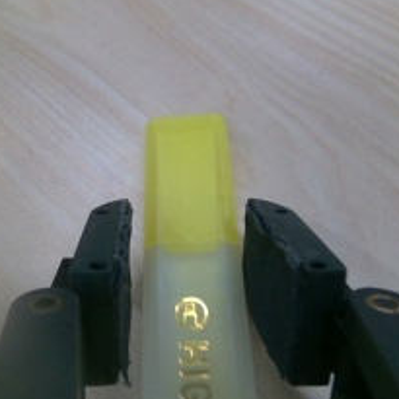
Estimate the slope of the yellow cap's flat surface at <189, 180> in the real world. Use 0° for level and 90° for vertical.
6°
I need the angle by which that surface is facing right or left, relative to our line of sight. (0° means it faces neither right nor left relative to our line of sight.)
0°
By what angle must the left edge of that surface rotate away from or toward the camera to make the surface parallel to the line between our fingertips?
turn it 5° toward the camera
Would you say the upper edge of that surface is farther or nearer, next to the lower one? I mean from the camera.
farther
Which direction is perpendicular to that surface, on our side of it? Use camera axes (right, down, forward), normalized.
[0.01, -0.55, -0.83]
